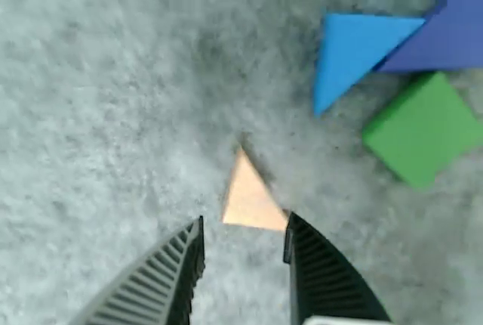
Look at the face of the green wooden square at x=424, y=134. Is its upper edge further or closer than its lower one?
closer
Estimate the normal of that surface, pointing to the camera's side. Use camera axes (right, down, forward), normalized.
x=0.06, y=0.44, z=-0.90
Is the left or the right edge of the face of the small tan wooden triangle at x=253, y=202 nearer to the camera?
the left edge
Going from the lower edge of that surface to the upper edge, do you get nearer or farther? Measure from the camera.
nearer
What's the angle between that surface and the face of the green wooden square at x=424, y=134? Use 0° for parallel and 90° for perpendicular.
5 degrees
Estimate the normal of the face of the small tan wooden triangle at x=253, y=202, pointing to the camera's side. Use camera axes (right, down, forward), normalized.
x=0.15, y=0.45, z=-0.88
